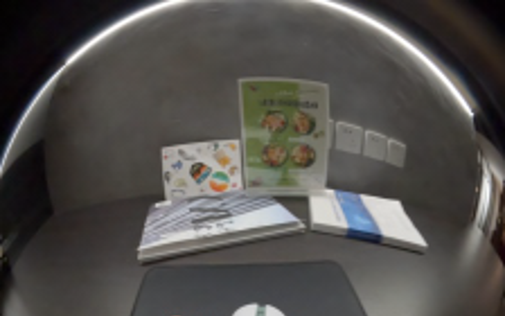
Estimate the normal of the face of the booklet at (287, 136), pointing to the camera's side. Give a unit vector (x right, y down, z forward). (-0.01, 0.16, -0.99)
